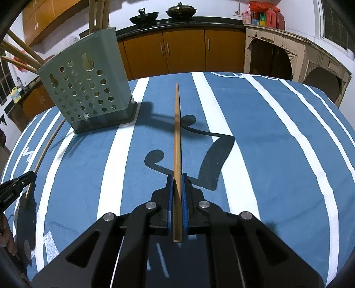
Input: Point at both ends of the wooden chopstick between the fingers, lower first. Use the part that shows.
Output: <177, 242> and <177, 82>
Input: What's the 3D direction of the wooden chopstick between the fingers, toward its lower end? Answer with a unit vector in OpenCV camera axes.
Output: (0.00, 0.75, -0.66)
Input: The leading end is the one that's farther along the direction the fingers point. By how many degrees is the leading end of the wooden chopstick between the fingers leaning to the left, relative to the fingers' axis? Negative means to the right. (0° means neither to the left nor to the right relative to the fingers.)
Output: 0
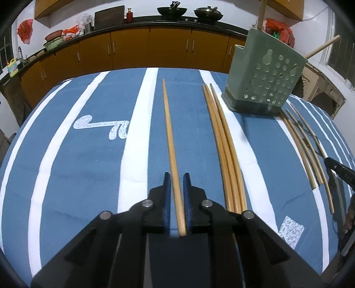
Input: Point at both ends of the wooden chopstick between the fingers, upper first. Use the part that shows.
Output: <163, 79> and <183, 236>
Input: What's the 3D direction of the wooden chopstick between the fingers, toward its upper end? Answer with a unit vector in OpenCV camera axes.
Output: (-0.12, -0.77, 0.63)
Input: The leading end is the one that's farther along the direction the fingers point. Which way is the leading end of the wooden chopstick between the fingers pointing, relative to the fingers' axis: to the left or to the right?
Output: Left.
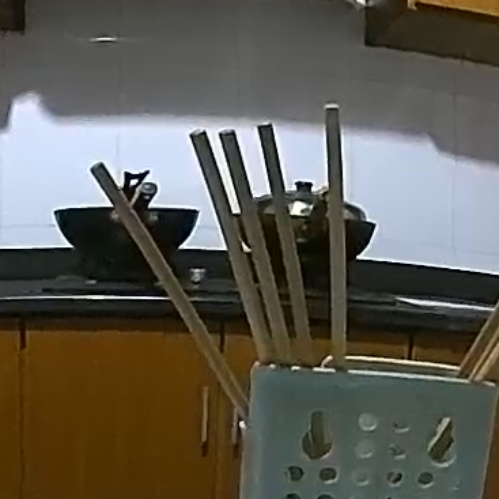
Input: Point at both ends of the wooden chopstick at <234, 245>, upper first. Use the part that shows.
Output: <197, 130> and <267, 362>
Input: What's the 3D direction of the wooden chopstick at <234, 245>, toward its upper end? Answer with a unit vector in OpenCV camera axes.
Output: (-0.25, -0.90, -0.36)
